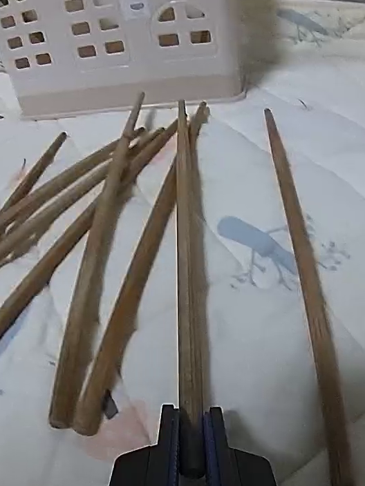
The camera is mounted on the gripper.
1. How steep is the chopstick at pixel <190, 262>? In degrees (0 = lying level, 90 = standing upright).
1 degree
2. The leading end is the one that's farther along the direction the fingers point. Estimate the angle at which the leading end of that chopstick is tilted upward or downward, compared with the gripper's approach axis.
37 degrees upward
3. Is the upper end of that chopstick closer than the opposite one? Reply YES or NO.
NO
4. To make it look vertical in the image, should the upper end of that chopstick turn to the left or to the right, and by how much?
turn it 2 degrees to the right
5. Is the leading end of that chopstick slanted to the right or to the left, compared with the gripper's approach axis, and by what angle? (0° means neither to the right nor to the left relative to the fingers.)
1 degree to the left
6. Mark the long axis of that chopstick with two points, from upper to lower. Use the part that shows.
<185, 100> and <195, 424>
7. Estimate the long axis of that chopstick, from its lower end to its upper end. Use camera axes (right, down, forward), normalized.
x=-0.01, y=-0.67, z=0.74
